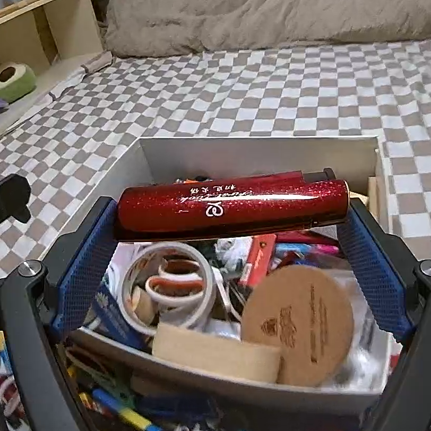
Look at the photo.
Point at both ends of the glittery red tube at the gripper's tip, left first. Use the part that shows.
(x=112, y=217) and (x=349, y=195)
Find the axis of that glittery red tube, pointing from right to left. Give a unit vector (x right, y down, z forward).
(-0.99, 0.09, 0.14)
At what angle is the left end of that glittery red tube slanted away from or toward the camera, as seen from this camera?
6° away
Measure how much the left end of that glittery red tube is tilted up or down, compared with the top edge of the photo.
5° down
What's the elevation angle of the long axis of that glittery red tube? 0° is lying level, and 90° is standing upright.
4°
